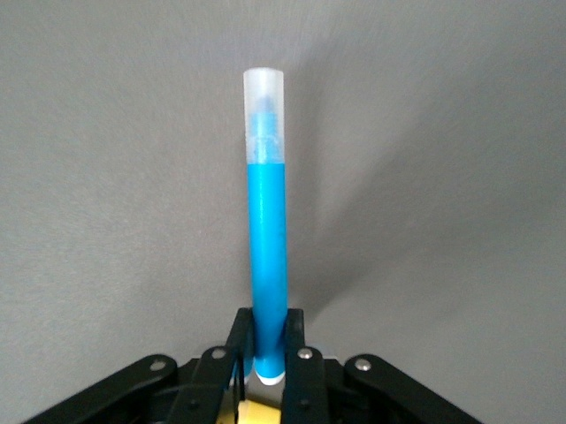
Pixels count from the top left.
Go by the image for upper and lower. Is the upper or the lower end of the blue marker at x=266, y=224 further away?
Lower.

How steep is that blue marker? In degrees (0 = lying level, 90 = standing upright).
2°.

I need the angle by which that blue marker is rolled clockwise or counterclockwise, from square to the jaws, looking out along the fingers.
0°.

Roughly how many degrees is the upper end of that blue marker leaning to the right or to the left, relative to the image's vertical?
1° left.

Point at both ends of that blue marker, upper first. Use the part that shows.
x=263, y=68 and x=270, y=384

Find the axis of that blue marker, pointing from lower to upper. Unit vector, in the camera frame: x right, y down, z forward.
x=-0.02, y=-0.99, z=-0.15

